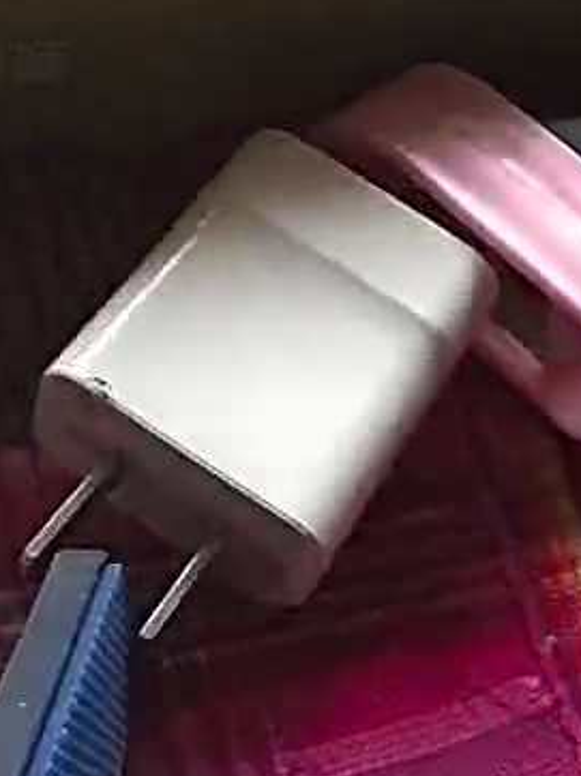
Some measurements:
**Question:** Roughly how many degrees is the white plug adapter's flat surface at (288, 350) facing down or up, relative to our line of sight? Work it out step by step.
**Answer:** Normal (right, down, forward): [0.21, -0.48, -0.85]
Result: 31 degrees up.

